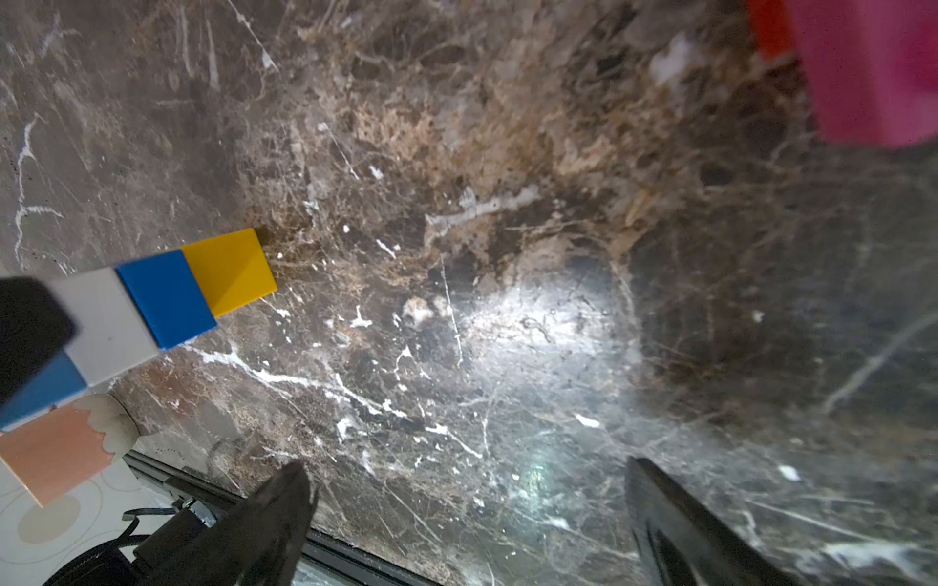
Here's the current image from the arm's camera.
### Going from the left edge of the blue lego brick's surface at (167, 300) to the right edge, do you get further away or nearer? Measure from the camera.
further away

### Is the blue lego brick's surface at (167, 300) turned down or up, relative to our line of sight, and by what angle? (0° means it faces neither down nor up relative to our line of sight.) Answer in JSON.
{"direction": "up", "degrees": 6}

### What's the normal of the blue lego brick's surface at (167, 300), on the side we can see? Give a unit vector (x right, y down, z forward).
[0.89, -0.10, -0.44]

